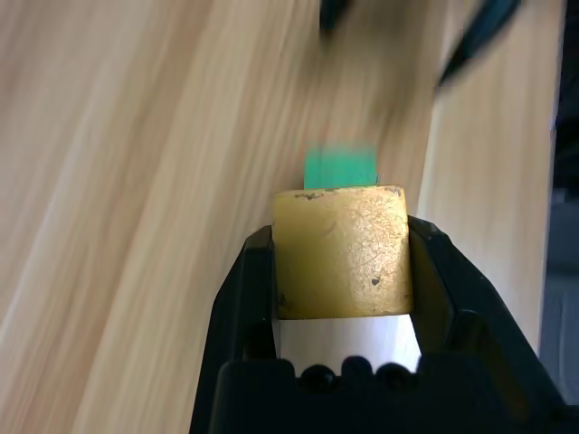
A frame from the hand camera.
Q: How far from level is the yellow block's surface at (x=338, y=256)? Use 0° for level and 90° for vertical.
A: 13 degrees.
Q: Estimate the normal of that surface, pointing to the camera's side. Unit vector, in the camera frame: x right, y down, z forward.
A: (-0.09, -0.04, -0.99)
